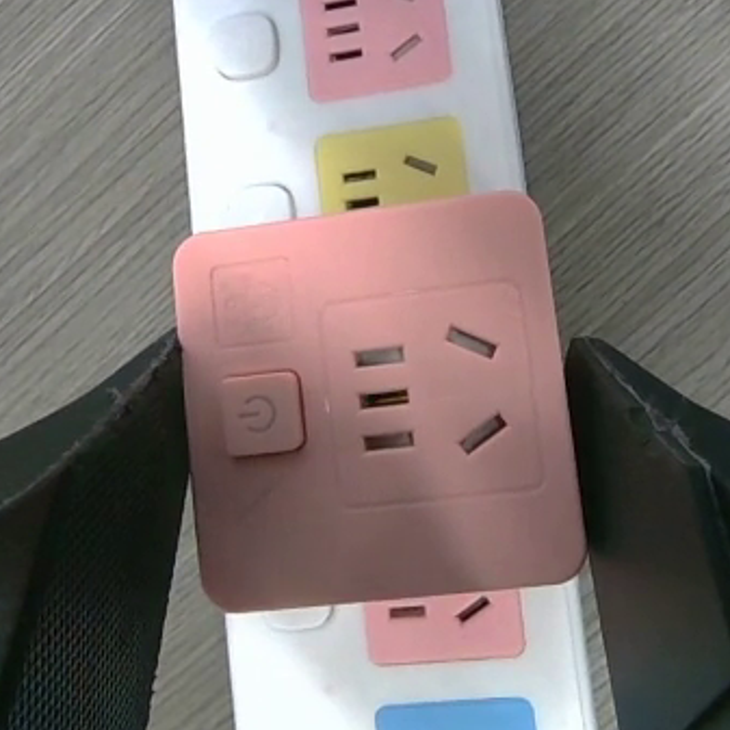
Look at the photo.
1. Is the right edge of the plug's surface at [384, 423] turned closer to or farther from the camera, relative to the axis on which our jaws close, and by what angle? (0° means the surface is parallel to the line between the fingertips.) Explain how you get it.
Normal (right, down, forward): [-0.15, 0.05, -0.99]
Line between the fingertips: [1.00, 0.00, -0.04]
Result: 6° closer.
